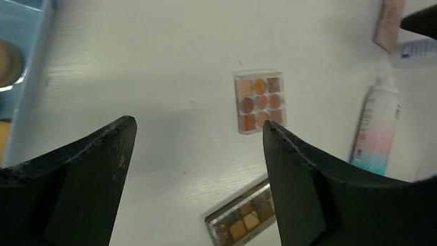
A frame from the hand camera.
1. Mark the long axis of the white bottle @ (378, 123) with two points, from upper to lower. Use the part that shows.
(387, 75) and (369, 171)
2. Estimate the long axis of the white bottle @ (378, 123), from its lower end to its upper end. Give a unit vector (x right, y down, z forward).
(0.30, -0.95, 0.11)
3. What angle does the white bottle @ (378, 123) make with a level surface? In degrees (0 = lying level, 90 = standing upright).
2 degrees.
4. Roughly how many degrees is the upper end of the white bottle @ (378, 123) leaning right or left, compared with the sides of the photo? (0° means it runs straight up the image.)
Right by 11 degrees.
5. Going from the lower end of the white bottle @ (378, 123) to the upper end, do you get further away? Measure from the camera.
Yes.
